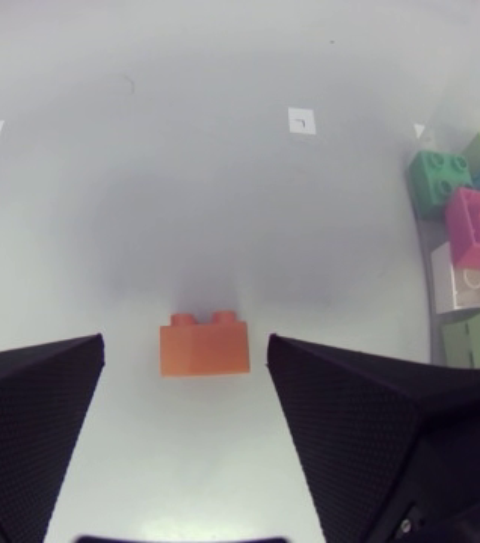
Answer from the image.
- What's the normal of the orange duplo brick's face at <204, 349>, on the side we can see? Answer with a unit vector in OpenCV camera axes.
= [0.05, -0.21, -0.98]
